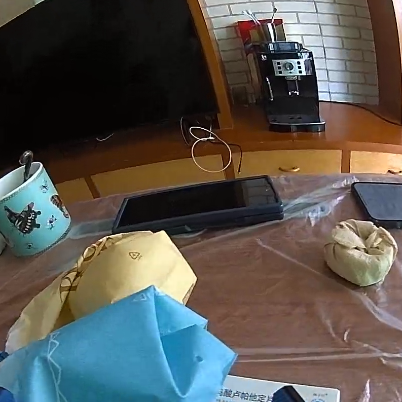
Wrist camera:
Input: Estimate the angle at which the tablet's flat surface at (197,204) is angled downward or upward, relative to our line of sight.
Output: 61° upward
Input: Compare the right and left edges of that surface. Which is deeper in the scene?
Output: the left edge
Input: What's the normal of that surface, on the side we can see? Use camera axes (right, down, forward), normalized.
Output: (-0.19, -0.86, -0.47)
